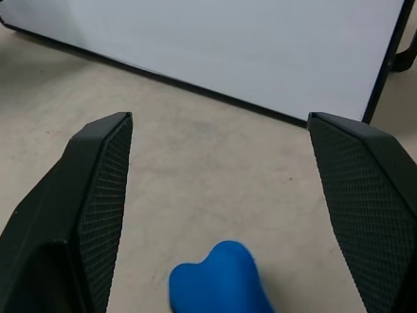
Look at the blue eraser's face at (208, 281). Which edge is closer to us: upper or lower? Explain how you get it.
Normal (right, down, forward): [-0.41, -0.56, -0.72]
Result: Lower
